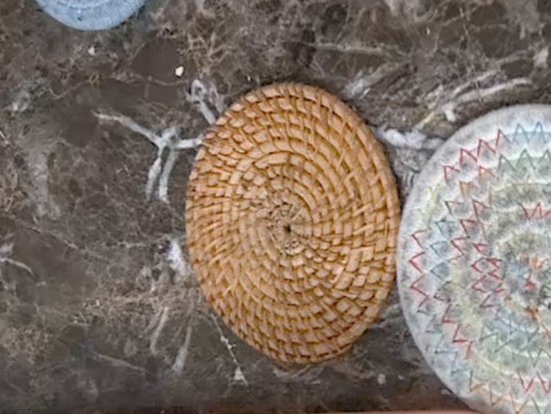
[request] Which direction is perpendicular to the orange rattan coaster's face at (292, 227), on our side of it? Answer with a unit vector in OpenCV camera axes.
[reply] x=-0.64, y=0.04, z=-0.77
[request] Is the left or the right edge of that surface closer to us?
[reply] Right.
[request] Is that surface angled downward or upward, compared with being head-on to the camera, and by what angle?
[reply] Down by 5 degrees.
